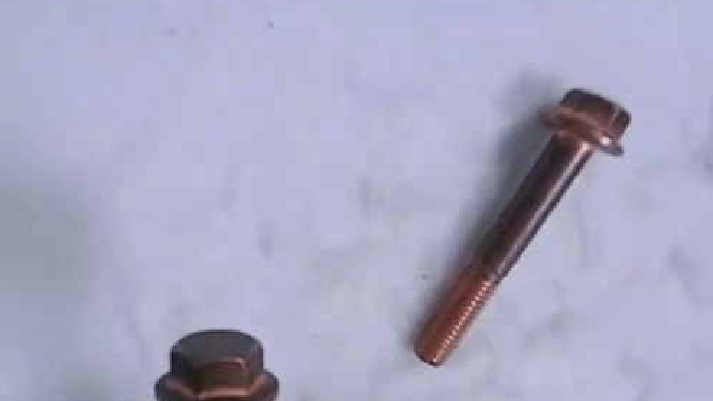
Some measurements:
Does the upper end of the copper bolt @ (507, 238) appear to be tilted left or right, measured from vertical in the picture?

Right.

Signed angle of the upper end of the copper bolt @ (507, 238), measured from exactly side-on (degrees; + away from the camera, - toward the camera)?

-6

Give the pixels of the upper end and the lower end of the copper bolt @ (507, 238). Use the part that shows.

(603, 98) and (423, 360)

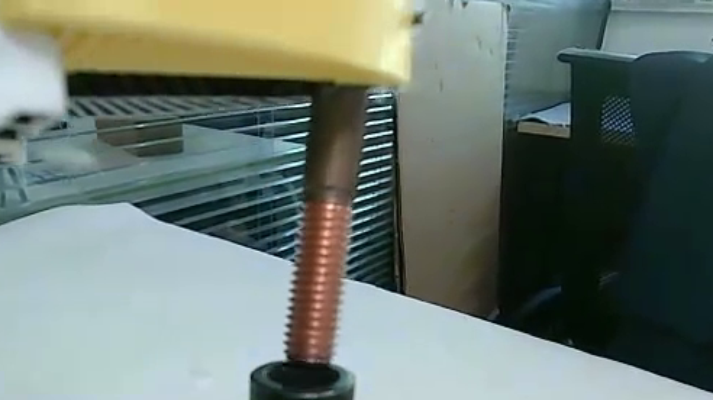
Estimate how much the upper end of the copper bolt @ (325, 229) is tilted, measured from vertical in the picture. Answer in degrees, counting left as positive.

-6

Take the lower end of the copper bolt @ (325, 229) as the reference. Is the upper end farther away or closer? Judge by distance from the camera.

Closer.

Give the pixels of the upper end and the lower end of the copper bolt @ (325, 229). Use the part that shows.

(340, 85) and (310, 362)

